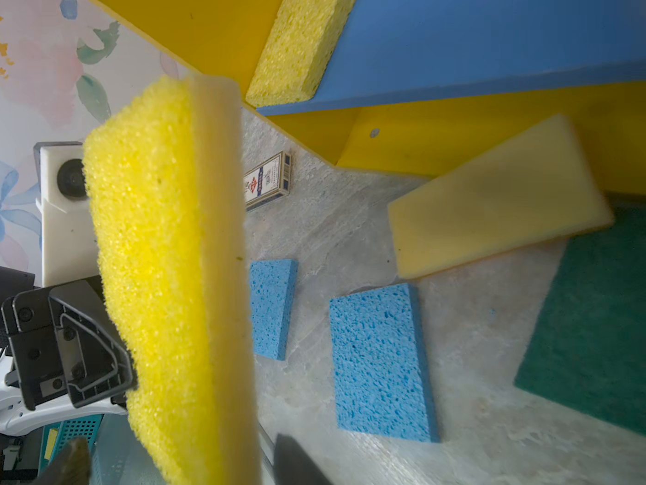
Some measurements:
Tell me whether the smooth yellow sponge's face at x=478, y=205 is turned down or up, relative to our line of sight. Up.
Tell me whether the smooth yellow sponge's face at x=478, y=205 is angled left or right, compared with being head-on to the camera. Left.
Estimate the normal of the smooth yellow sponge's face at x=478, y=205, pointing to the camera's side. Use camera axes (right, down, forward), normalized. (-0.70, -0.19, -0.68)
